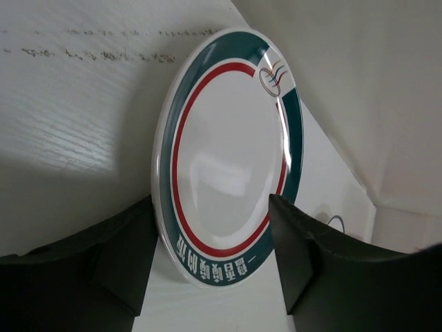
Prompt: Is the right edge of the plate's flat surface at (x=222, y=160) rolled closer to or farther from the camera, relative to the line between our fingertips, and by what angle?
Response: farther by 52°

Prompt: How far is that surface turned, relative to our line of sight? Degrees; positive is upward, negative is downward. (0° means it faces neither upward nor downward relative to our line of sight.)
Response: -10

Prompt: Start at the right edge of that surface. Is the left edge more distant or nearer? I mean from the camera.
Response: nearer

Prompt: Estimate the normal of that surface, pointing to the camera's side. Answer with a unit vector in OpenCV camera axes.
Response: (0.78, 0.12, -0.61)

